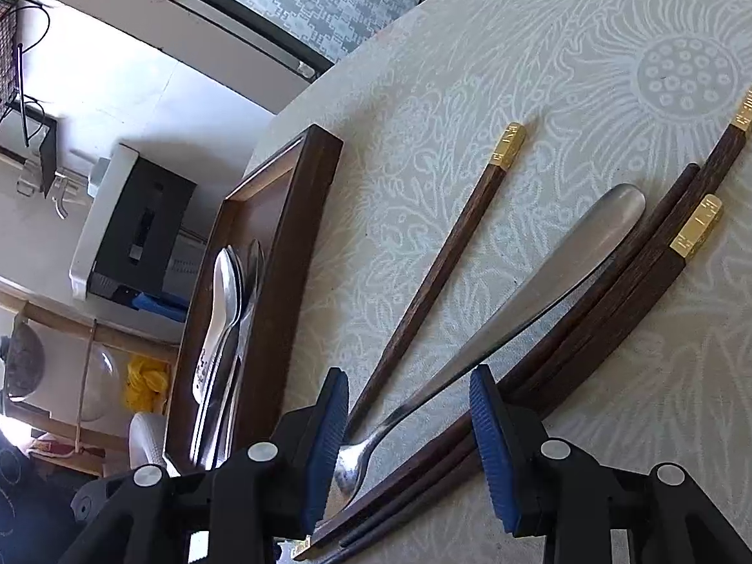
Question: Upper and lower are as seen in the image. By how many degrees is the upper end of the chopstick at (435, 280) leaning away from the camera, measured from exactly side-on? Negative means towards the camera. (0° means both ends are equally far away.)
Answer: -5

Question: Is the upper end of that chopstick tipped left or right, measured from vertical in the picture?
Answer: right

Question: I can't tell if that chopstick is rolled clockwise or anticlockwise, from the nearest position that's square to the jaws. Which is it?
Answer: clockwise

